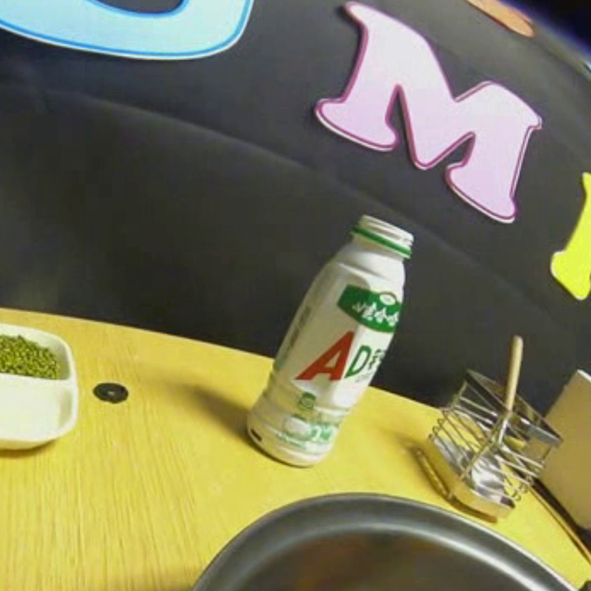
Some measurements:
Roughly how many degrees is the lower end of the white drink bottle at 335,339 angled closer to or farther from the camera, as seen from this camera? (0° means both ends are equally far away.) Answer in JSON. {"direction": "farther", "degrees": 6}
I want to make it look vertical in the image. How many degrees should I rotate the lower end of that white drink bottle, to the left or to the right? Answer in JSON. {"turn": "right", "degrees": 25}
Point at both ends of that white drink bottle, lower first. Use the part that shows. 276,457 and 384,221
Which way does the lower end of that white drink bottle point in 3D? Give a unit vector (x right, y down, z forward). x=-0.37, y=0.93, z=0.05
